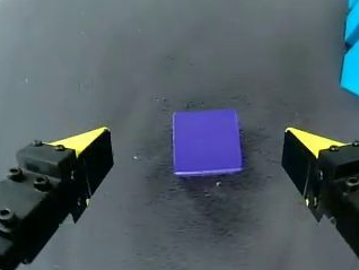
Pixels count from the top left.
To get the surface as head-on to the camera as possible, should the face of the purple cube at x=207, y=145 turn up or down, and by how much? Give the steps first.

Normal (right, down, forward): (-0.06, -0.20, -0.98)
Result: turn it down by 9 degrees

